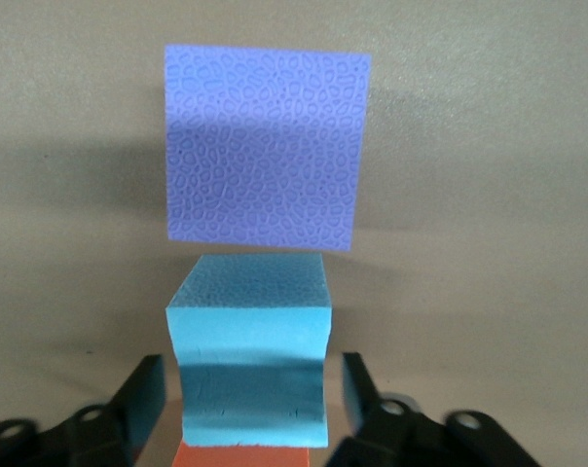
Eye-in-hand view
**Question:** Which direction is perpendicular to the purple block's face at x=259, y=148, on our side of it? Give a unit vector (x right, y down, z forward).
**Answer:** (0.00, 0.30, -0.95)

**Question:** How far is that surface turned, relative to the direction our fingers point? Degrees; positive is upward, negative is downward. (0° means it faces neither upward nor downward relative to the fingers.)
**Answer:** -11

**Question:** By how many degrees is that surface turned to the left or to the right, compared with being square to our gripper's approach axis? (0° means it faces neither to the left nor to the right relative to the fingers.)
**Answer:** Left by 3°.

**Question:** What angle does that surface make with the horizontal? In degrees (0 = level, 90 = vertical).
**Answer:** 1°.

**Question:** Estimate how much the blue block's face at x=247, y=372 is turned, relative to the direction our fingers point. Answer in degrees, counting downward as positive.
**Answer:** 9

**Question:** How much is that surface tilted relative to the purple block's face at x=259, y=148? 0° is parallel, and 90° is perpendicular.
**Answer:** 3°.

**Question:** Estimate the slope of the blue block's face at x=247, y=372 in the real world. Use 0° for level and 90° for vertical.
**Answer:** 2°.

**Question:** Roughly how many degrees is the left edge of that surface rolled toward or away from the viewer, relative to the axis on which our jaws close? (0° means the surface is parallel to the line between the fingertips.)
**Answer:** Away by 4°.

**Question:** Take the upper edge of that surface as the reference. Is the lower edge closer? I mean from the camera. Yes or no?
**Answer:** No.

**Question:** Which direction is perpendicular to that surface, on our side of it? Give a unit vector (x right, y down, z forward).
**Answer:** (-0.02, 0.26, -0.97)

